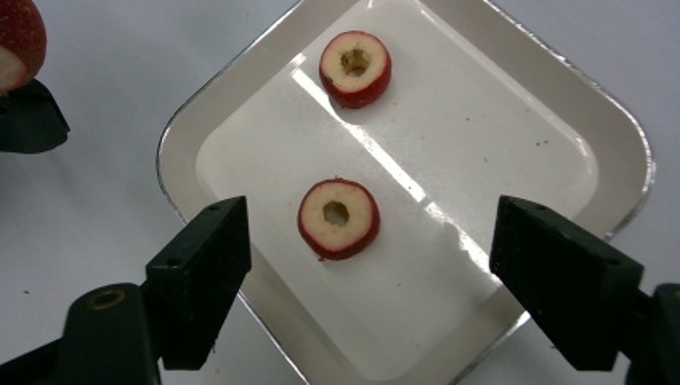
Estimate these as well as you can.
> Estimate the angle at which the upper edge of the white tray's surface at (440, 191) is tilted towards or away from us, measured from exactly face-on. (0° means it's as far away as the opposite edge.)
Away by 11 degrees
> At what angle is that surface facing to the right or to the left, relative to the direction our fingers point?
Left by 10 degrees
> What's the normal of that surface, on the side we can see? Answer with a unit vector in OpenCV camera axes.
(-0.15, -0.18, -0.97)
